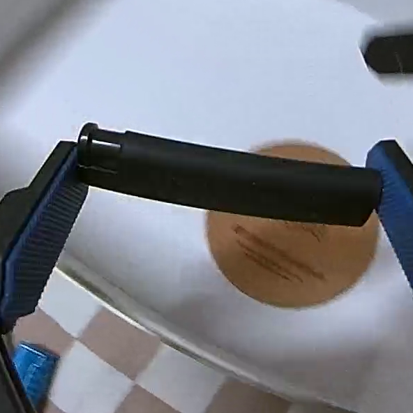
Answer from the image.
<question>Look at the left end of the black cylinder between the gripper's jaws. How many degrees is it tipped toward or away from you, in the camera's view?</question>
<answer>toward me by 3 degrees</answer>
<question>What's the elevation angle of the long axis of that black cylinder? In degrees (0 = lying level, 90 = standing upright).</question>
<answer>2 degrees</answer>
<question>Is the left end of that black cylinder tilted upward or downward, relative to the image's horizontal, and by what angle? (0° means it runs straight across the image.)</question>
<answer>upward by 9 degrees</answer>
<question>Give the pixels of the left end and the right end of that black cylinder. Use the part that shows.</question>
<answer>column 74, row 153 and column 381, row 201</answer>
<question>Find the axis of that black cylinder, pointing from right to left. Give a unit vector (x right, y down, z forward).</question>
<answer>[-0.99, -0.17, -0.01]</answer>
